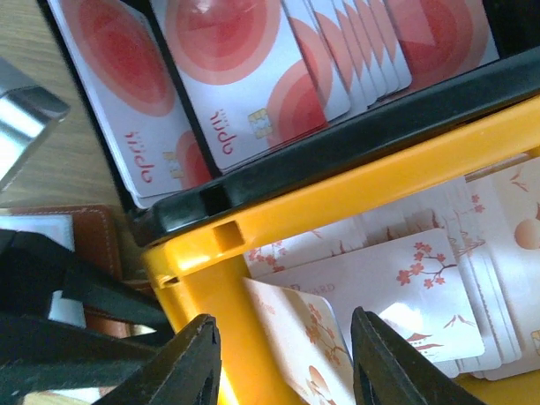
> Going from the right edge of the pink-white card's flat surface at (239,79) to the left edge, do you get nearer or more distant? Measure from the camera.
More distant
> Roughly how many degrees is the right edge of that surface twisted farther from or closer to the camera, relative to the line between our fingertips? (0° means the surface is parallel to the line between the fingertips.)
Closer to the camera by 9°
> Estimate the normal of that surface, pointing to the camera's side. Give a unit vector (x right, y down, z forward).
(-0.21, 0.07, -0.98)
